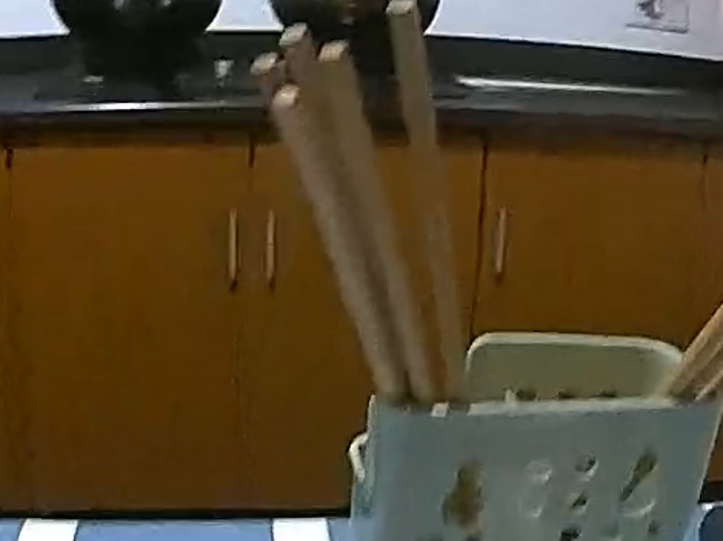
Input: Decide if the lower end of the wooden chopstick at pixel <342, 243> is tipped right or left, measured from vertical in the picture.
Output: right
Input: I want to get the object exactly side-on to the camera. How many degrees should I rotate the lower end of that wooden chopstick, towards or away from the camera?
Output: turn it 33° towards the camera
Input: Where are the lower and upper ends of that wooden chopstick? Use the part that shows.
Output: <394, 402> and <286, 86>
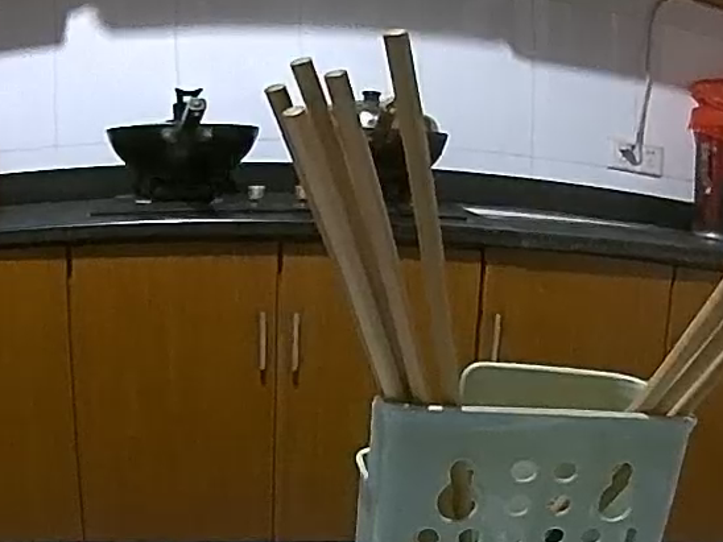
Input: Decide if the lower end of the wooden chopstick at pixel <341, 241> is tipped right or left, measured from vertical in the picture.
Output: right
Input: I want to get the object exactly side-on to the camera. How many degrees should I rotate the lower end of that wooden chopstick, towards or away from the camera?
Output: turn it 25° towards the camera
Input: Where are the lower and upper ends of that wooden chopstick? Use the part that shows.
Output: <395, 402> and <281, 83>
